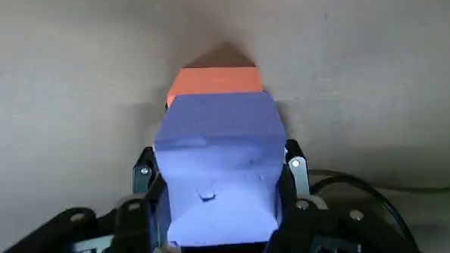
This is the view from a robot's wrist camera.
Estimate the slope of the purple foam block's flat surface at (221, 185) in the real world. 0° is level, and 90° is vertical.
4°.

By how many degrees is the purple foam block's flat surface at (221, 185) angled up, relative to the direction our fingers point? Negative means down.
-9

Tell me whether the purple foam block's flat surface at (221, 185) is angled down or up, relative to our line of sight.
Down.

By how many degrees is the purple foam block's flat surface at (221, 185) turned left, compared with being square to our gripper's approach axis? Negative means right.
-4

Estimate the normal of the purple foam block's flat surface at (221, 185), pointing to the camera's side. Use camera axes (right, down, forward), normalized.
(0.01, 0.43, -0.90)

